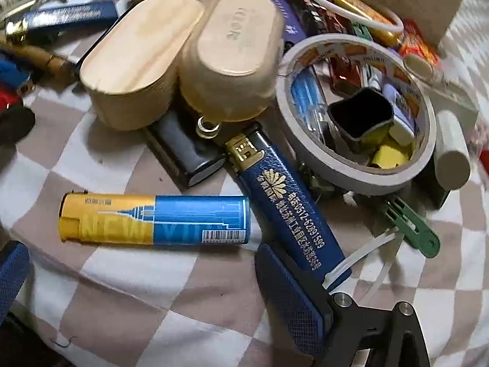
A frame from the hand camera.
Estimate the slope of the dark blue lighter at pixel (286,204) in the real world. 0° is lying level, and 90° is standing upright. 5°
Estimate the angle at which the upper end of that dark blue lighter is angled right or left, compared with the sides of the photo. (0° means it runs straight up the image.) 34° left
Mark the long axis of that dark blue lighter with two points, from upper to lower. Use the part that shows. (235,135) and (331,275)
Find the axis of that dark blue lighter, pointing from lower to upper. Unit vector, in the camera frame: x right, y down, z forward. x=-0.58, y=-0.79, z=0.21
